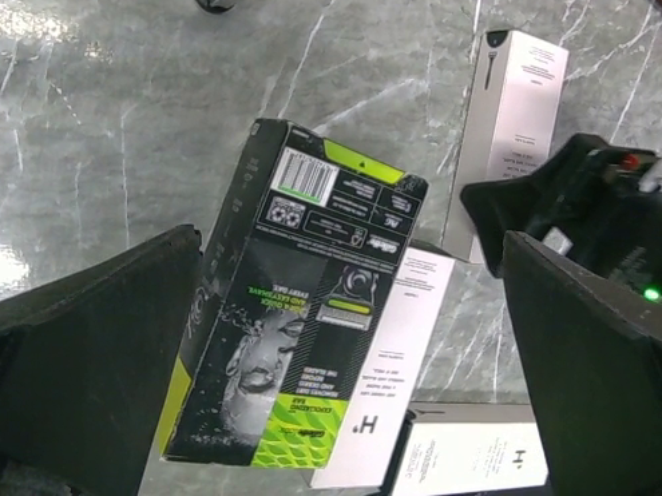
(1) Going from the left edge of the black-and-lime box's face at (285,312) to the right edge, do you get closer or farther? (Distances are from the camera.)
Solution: Farther
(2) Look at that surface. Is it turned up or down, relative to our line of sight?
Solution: Down
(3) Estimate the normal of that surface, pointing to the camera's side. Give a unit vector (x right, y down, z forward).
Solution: [0.42, 0.25, -0.87]
